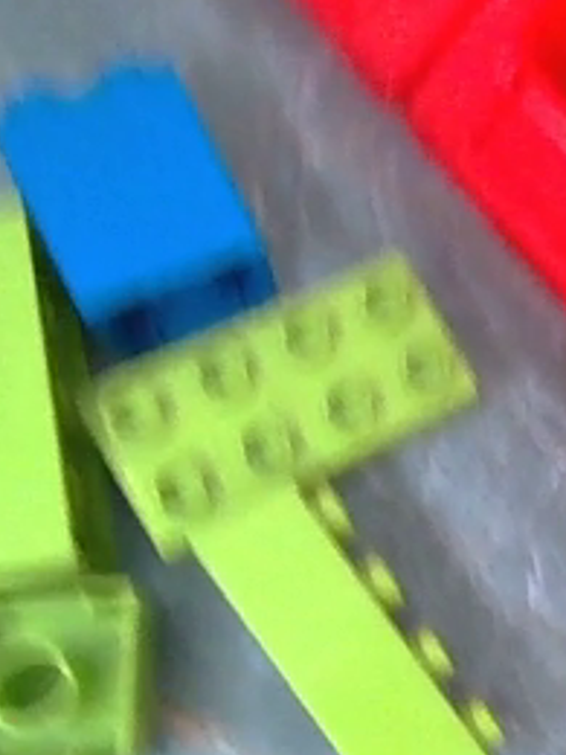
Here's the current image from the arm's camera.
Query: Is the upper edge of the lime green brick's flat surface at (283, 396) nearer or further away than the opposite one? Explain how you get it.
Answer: Normal (right, down, forward): (-0.08, -0.27, -0.96)
Result: further away
